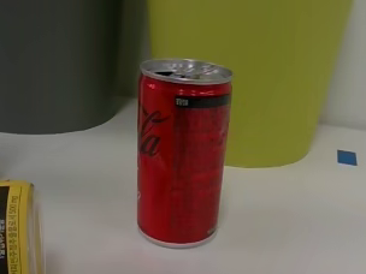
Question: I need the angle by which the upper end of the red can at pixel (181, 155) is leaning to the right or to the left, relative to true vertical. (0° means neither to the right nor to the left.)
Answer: 1 degree left

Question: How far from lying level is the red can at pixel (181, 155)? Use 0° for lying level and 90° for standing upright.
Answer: 88 degrees

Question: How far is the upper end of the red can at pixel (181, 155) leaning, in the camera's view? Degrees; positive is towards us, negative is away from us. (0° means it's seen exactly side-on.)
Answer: 24

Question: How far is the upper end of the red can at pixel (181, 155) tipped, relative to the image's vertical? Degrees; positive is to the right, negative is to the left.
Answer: 2

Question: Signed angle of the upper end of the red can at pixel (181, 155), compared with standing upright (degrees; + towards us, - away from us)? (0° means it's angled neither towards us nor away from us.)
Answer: 1

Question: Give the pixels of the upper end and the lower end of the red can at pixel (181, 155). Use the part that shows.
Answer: (185, 60) and (177, 246)

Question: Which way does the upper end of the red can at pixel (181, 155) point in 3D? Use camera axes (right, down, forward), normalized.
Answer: (0.04, -0.93, -0.36)

